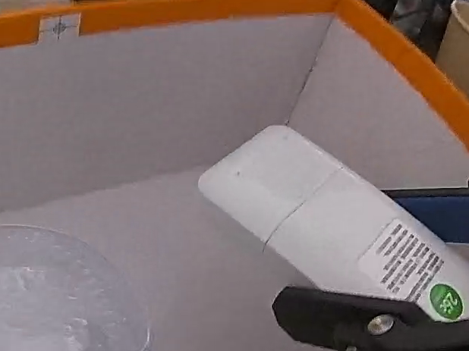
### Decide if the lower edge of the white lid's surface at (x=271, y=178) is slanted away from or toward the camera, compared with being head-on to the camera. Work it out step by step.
Normal (right, down, forward): (0.09, -0.68, -0.73)
Result: Toward.

